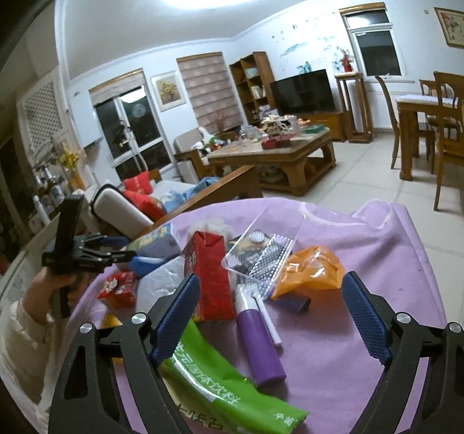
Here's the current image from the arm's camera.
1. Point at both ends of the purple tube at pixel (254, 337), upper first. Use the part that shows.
(239, 289) and (271, 384)
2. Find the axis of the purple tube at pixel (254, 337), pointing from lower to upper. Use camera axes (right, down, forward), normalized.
[-0.16, -0.46, 0.87]
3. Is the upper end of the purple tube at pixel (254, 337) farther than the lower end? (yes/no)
yes
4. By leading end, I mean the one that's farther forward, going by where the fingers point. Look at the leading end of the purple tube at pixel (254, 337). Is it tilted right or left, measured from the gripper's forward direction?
left
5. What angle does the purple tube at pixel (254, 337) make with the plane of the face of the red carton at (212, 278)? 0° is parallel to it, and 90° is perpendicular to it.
25°
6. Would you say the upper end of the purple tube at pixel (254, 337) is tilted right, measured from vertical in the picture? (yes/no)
no
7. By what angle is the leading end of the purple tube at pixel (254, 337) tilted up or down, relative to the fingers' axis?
16° up
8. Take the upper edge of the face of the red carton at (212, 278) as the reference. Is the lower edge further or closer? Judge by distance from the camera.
closer
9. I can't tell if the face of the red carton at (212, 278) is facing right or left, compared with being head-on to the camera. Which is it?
right
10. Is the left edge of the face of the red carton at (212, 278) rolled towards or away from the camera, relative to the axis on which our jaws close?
towards
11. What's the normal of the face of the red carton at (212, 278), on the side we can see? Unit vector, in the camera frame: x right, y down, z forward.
[0.46, -0.55, -0.69]
